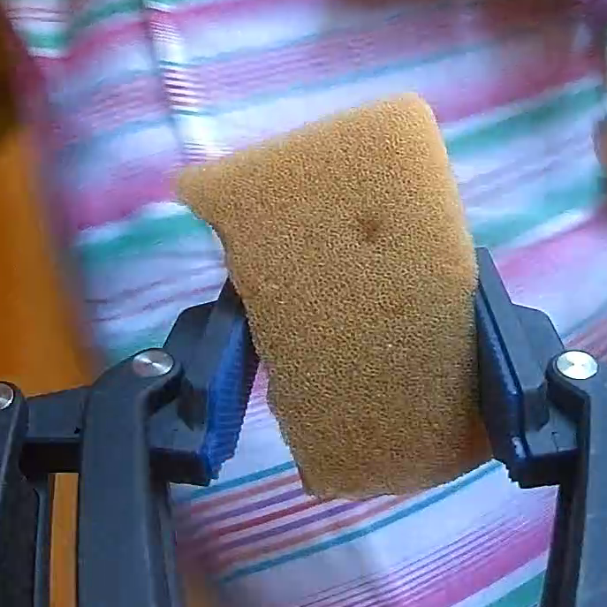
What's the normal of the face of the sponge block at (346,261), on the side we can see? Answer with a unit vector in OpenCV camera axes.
(-0.06, -0.03, -1.00)

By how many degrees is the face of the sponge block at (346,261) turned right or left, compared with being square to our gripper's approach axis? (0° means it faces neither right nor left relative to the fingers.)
2 deg right

